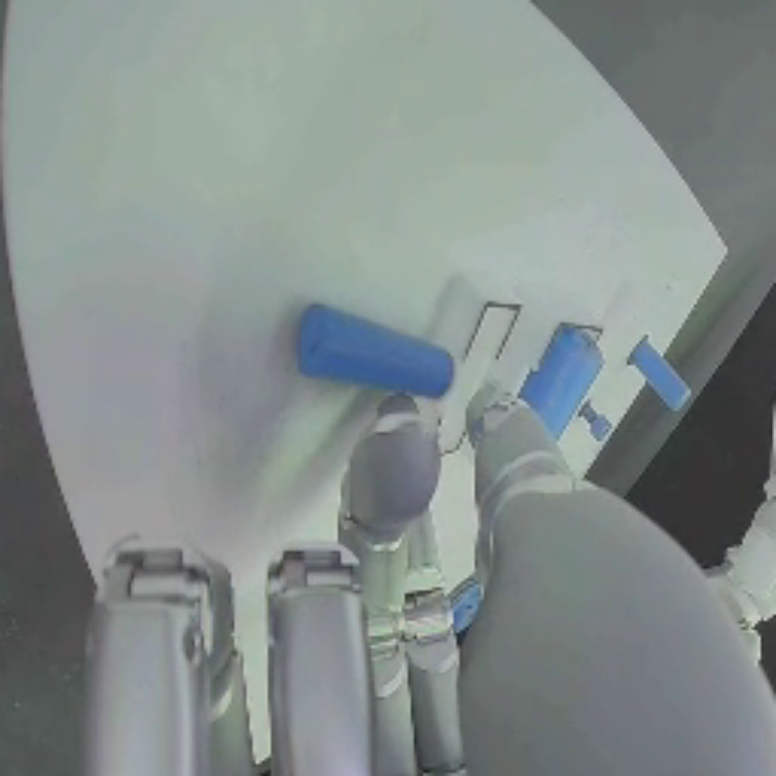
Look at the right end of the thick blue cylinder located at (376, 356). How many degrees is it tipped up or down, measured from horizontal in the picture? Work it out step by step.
Ends: right (452, 377); left (297, 337)
Result: down by 14°
